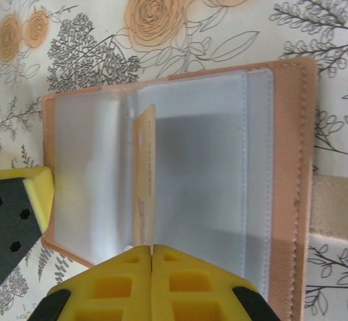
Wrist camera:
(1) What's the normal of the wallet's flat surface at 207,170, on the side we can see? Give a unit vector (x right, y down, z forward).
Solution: (-0.45, 0.02, -0.89)
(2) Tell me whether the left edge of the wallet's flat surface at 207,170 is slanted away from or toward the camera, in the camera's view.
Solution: away from the camera
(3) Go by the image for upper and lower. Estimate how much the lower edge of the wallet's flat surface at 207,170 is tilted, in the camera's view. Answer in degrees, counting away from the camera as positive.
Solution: 3
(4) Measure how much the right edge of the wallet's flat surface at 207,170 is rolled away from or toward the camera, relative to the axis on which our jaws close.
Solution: toward the camera by 32 degrees
